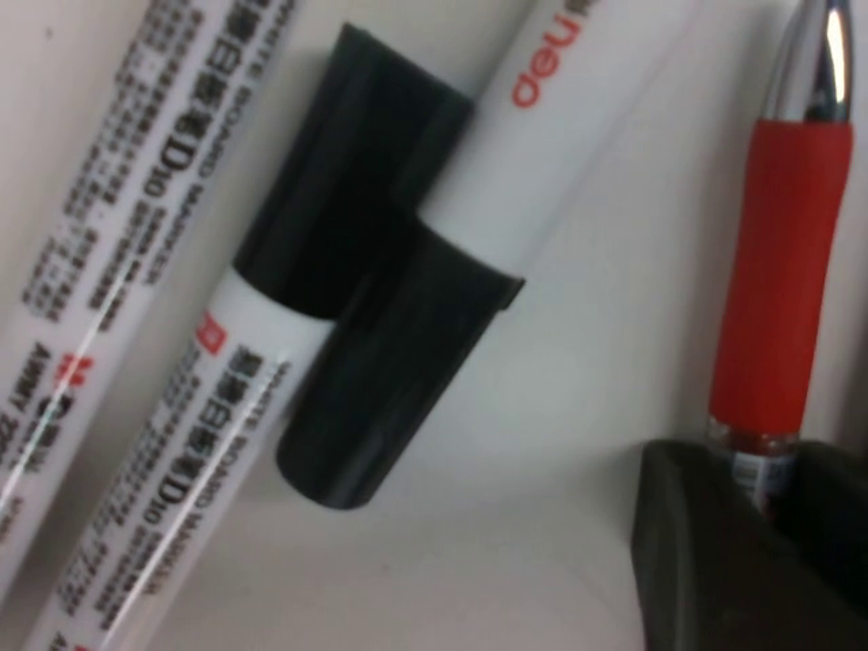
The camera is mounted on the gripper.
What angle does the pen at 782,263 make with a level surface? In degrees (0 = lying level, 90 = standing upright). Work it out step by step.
Ends: upper 829,0; lower 738,505
Axis, lower to upper (right, down, forward): (0.06, -0.96, -0.26)
Up: (0.02, 0.30, -0.95)
Result: 2 deg.
